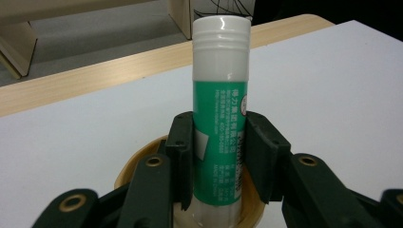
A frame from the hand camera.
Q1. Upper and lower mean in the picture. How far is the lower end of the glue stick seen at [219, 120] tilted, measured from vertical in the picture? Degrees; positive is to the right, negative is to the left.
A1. -2

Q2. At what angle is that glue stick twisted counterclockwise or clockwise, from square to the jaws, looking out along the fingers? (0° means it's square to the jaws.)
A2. CW by 1°

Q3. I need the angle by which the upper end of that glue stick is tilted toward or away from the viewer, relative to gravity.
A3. Away by 39°

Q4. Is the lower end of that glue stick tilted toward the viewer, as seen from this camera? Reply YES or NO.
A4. NO

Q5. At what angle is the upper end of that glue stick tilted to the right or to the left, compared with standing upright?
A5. Left by 3°

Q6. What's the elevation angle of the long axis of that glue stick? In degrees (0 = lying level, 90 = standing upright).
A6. 51°

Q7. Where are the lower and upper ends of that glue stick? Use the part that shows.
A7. [215, 227] and [223, 15]

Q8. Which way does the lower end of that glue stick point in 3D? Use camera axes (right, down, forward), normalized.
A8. [-0.02, 0.99, 0.17]

